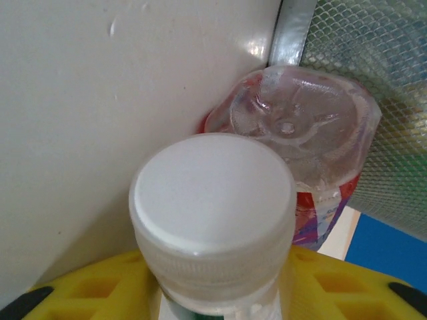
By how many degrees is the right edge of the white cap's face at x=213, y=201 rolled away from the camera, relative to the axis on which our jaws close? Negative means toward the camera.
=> 1
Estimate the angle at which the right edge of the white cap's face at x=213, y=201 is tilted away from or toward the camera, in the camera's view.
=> 1° toward the camera.
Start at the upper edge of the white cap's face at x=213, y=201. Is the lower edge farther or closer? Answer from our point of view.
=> Closer.
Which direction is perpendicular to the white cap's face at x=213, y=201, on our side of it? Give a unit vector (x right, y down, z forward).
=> [-0.01, -0.67, -0.74]
